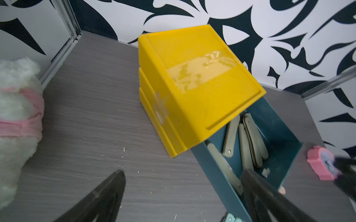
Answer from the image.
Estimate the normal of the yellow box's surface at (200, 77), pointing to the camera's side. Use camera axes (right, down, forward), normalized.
x=0.24, y=-0.41, z=-0.88
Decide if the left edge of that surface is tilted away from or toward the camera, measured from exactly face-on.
Toward
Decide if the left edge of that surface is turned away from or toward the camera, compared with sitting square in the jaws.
Toward
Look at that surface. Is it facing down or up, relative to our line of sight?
Up
